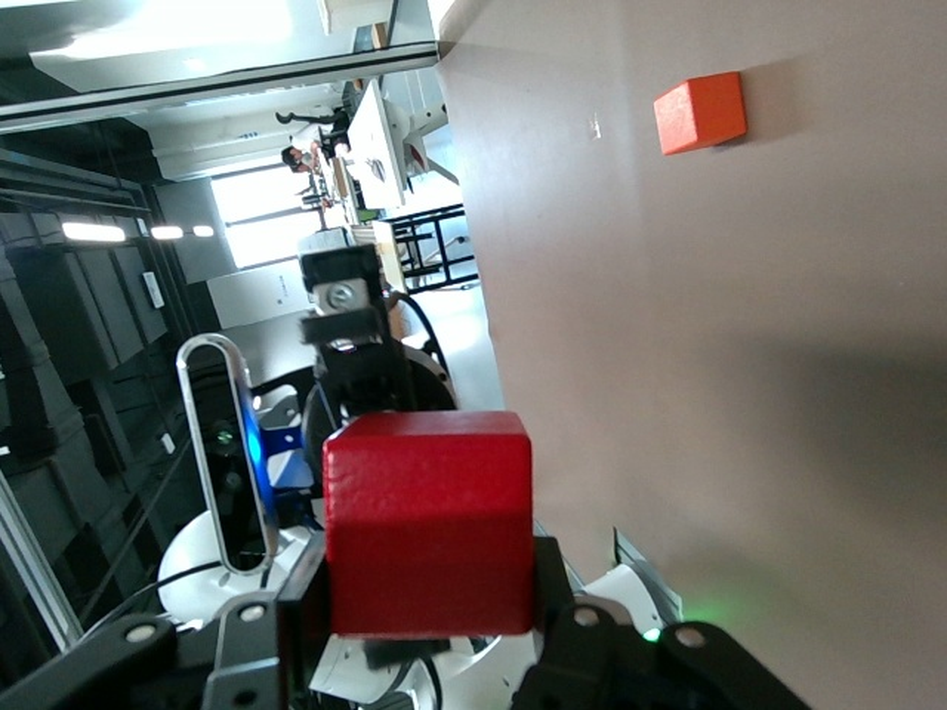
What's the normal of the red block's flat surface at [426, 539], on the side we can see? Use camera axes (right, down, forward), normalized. x=-0.04, y=0.07, z=-1.00
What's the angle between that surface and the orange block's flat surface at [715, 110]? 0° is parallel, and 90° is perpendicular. 17°
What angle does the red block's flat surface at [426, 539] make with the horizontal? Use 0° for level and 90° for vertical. 75°
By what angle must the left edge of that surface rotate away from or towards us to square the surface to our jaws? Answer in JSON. {"turn": "towards", "degrees": 3}
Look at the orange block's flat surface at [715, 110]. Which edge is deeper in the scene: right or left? the right edge
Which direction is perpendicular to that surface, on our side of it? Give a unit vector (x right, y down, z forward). x=0.22, y=0.19, z=-0.96
